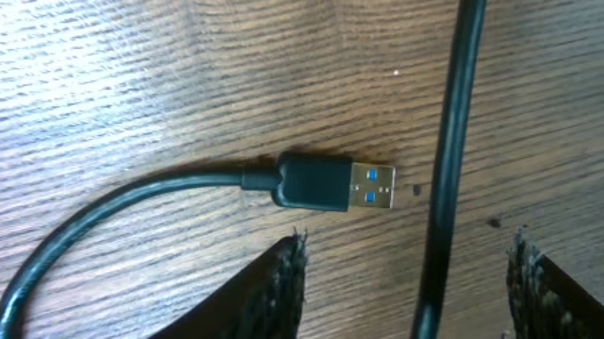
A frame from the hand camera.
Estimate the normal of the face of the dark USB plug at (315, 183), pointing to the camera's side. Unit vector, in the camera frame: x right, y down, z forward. [-0.02, 0.26, -0.97]
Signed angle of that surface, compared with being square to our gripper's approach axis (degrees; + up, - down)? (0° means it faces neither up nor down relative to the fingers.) 19
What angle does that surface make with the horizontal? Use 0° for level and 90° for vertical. 3 deg.
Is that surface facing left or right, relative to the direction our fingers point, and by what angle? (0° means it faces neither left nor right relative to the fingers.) 14 deg right.
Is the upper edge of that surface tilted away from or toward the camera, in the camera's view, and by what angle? 17 deg toward the camera.
